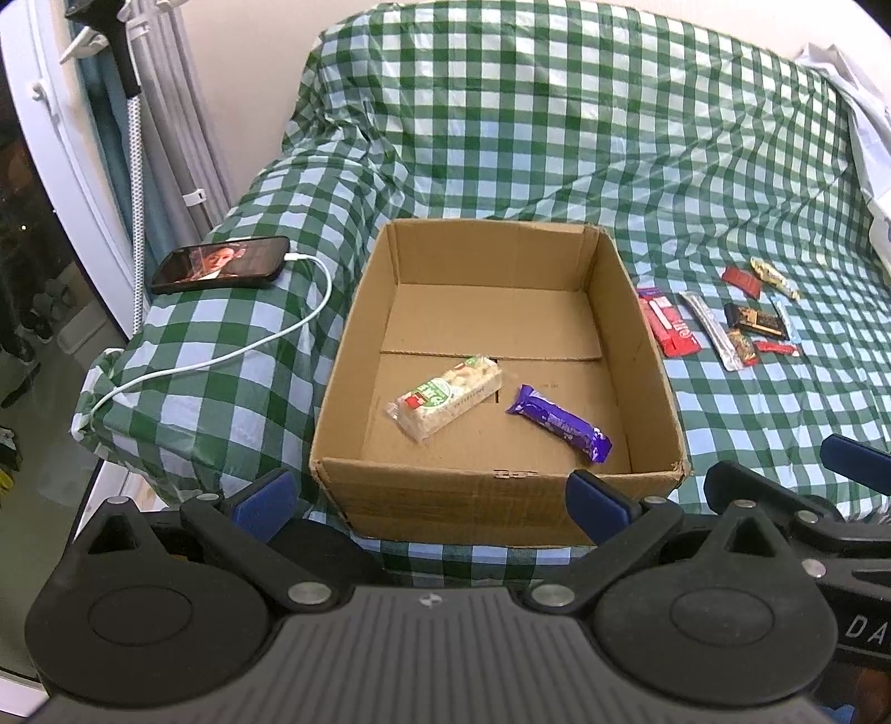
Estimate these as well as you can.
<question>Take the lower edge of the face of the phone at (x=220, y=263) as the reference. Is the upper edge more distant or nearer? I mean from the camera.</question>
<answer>More distant.</answer>
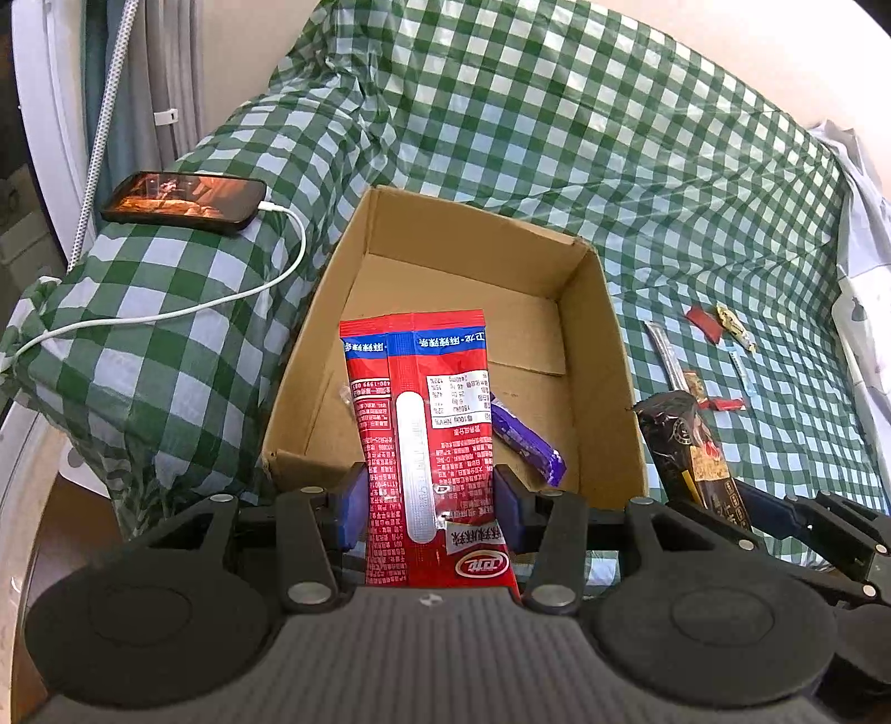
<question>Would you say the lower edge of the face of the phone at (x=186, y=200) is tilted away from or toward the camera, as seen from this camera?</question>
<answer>Toward the camera.</answer>
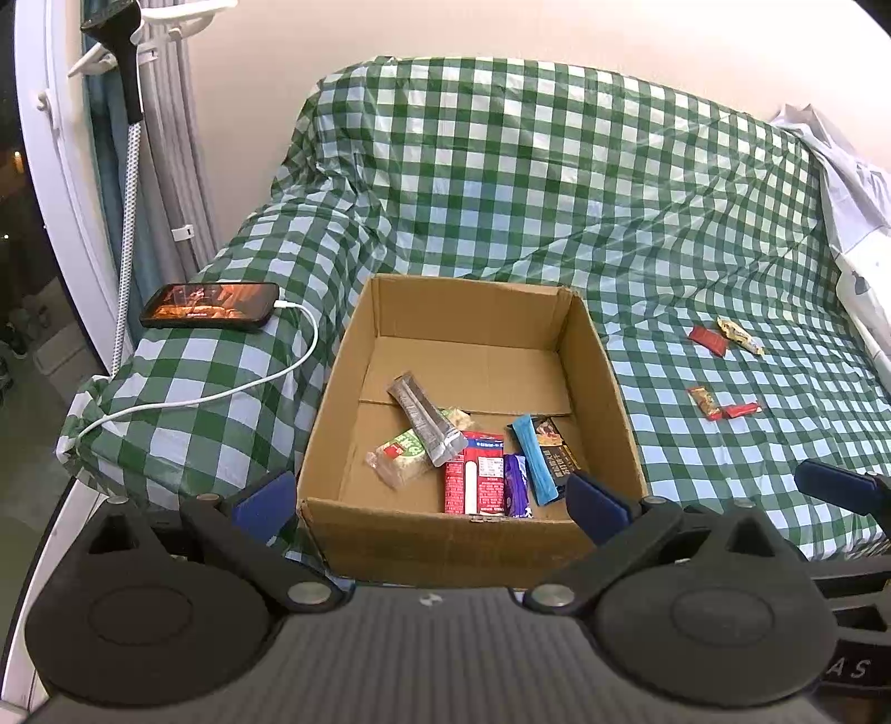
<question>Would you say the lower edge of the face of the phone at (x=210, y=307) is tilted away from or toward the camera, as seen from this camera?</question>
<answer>Toward the camera.</answer>
